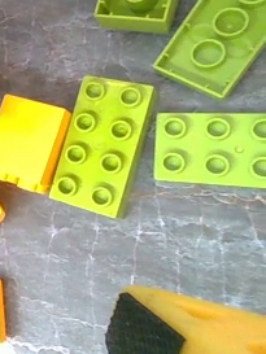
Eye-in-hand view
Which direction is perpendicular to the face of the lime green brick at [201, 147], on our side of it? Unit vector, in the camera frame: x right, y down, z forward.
[-0.15, -0.10, -0.98]
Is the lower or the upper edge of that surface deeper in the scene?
The upper edge.
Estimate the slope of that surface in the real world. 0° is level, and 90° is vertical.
1°.
